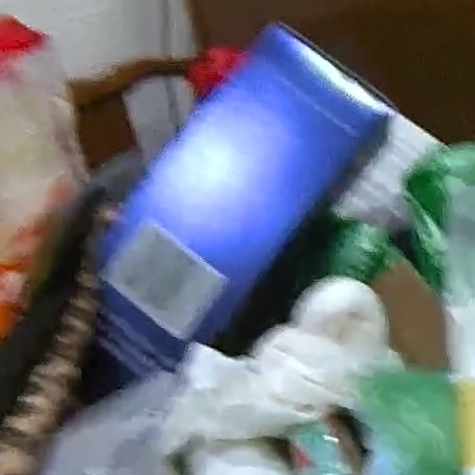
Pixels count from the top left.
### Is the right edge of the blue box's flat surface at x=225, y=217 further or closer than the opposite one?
Closer.

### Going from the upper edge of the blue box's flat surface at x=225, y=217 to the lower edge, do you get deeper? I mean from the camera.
No.

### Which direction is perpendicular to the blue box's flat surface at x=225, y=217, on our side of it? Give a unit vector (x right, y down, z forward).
(-0.17, -0.13, -0.98)

